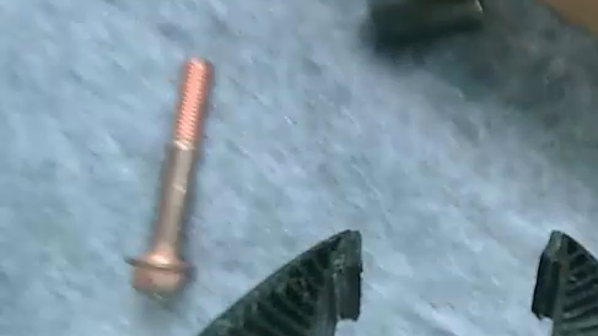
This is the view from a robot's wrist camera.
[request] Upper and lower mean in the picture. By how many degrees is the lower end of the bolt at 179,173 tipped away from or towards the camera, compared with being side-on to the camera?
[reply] 2 degrees away
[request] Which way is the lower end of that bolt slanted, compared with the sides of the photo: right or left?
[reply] left
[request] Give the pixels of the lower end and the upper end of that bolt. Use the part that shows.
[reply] 157,295 and 200,58
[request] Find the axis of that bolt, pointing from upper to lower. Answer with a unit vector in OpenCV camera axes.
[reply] [-0.15, 0.99, -0.01]
